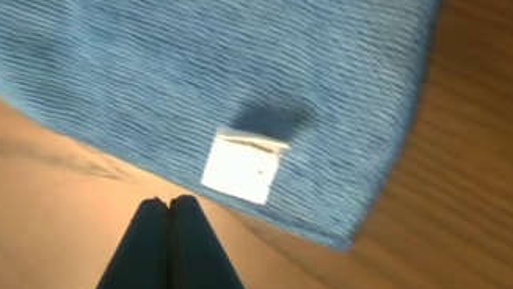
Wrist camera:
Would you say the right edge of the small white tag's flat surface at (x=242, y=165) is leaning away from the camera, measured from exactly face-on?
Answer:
no
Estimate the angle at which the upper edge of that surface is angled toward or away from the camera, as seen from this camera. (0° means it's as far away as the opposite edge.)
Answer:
toward the camera by 22°
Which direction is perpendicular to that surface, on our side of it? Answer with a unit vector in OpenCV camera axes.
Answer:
[-0.18, 0.34, -0.92]
